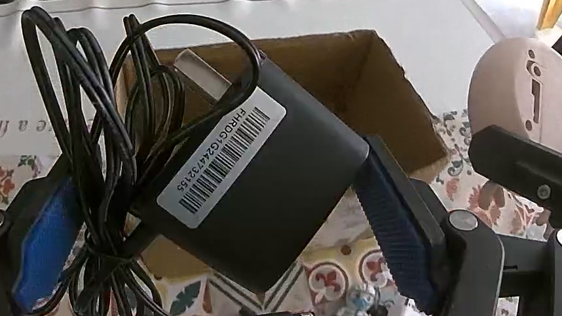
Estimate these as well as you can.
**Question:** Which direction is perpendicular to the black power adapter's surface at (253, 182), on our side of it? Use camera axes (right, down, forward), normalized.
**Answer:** x=0.31, y=0.04, z=-0.95

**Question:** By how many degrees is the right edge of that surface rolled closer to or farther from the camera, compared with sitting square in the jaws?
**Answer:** 9° farther

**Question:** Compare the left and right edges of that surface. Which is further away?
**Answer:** right

